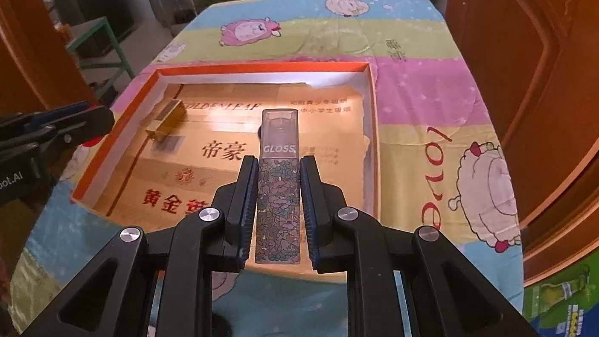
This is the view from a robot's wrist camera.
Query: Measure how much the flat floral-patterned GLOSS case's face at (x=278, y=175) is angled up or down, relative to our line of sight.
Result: up by 23°
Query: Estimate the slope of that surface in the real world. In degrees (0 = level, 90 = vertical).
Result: 10°
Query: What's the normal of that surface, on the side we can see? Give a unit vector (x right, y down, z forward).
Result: (-0.02, -0.41, -0.91)
